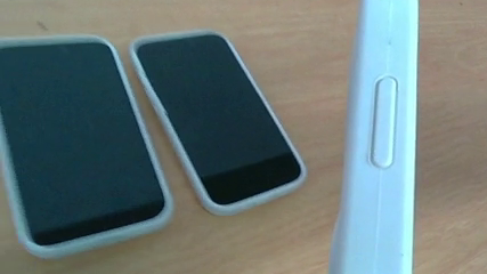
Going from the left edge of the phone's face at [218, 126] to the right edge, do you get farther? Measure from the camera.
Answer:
Yes
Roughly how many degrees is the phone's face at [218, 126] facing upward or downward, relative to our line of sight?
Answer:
Upward by 36 deg
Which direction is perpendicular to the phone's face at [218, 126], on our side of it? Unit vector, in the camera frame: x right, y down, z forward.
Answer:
[0.19, -0.56, -0.81]
